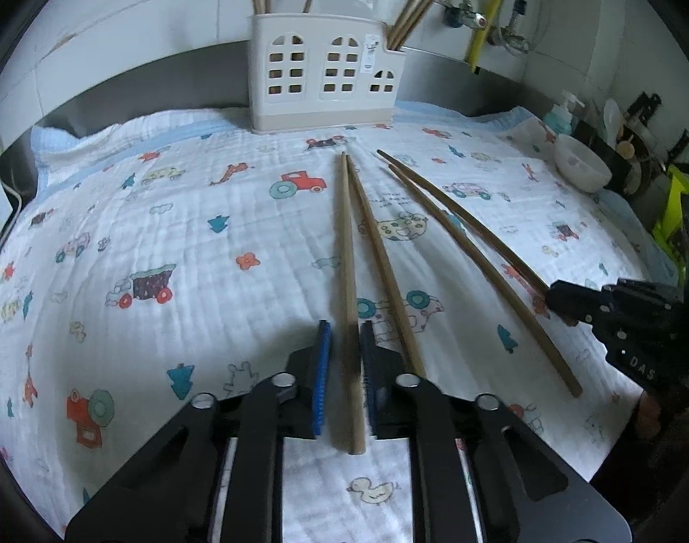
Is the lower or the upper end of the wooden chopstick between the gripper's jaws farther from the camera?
The upper end.
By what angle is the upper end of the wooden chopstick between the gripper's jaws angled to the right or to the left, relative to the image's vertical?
3 deg to the left.
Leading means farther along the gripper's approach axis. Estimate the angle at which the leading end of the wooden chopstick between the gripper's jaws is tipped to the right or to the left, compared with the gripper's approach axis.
2 deg to the left.
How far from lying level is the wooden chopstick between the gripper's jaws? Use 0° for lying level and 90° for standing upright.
0 deg.
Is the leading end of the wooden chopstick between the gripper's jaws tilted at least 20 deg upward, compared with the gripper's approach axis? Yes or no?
Yes.
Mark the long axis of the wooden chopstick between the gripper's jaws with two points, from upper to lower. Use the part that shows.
342,152 and 357,454
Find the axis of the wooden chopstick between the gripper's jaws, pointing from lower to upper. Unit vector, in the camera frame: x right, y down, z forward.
(-0.03, -0.79, 0.61)
